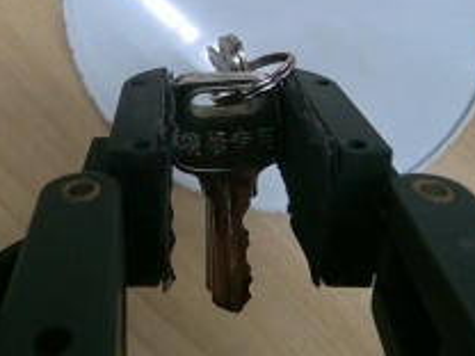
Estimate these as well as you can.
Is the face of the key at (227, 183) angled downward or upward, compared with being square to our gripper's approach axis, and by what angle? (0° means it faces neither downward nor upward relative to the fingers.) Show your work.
Normal (right, down, forward): (0.11, 0.20, -0.97)
Fingers: (-0.10, -0.48, 0.87)
Result: 17 degrees up
